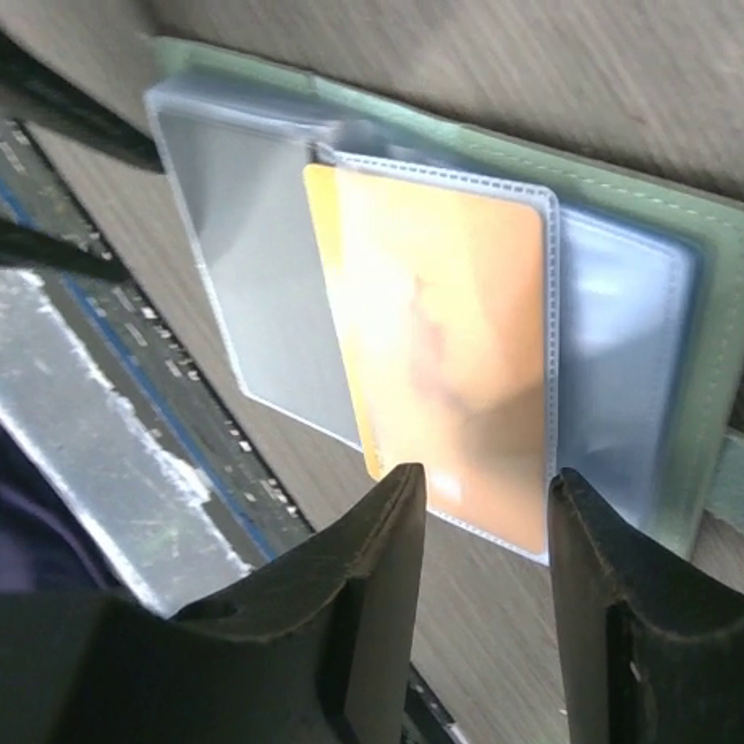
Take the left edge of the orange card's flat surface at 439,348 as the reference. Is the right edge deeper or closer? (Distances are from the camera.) Closer
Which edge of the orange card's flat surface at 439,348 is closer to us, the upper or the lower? The upper edge
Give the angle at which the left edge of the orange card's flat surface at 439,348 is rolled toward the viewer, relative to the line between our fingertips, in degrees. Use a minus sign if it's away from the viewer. -32
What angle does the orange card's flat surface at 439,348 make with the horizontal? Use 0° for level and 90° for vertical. 6 deg
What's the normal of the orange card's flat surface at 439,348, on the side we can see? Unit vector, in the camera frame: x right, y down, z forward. (-0.64, 0.50, -0.58)
